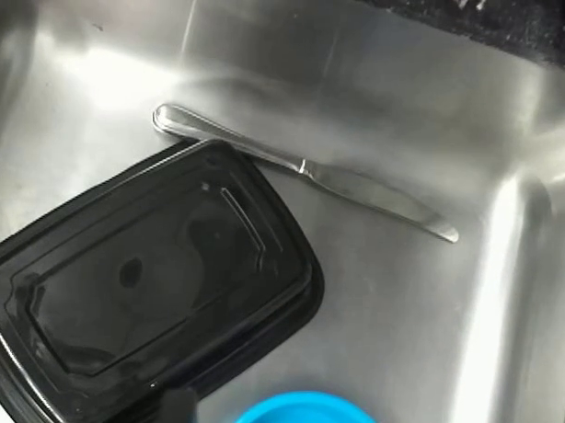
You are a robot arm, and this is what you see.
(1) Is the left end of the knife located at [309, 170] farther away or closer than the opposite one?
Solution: closer
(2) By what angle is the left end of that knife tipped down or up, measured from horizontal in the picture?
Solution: 22° up
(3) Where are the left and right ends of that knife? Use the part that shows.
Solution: [154, 108] and [461, 230]
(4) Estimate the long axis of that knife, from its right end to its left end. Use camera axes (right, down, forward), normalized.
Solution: (-0.92, -0.35, -0.17)
